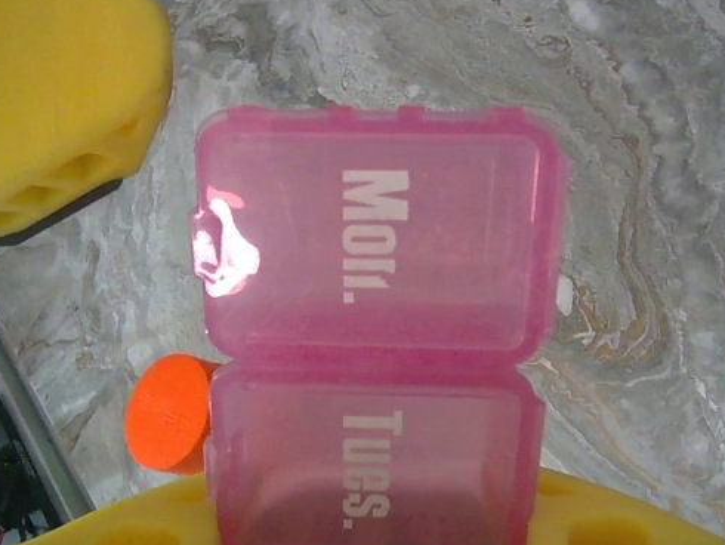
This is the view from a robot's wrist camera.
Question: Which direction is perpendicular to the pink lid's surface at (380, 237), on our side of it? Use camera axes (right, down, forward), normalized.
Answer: (-0.01, 0.34, -0.94)

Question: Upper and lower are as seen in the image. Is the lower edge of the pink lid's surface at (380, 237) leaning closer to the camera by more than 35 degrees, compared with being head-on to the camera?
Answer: no

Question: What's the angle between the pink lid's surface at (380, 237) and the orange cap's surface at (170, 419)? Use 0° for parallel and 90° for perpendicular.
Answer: 48 degrees

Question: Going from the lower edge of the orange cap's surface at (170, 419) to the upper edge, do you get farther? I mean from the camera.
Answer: yes

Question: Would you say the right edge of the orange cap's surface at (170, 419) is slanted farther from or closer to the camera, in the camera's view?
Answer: closer

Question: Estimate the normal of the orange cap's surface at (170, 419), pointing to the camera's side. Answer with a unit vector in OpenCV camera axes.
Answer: (-0.47, -0.32, -0.83)

